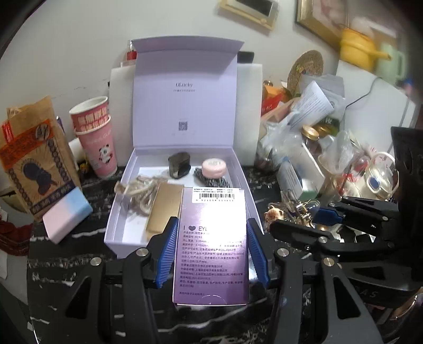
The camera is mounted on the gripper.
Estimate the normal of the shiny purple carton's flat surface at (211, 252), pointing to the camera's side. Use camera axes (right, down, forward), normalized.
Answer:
x=0.06, y=-0.60, z=-0.80
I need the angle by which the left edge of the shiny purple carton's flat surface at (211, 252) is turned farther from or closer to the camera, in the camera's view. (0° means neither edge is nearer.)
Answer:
4° closer.
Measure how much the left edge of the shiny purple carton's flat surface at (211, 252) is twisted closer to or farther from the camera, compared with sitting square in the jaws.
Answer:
2° closer.
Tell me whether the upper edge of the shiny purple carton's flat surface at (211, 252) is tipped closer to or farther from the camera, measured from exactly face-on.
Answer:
Farther.
